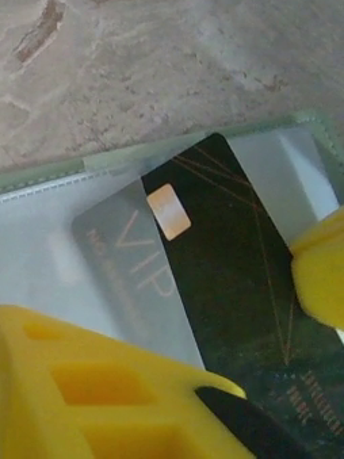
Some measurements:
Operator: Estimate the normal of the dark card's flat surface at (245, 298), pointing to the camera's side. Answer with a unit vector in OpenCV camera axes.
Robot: x=0.71, y=-0.11, z=-0.70
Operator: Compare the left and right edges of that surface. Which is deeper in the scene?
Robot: the right edge
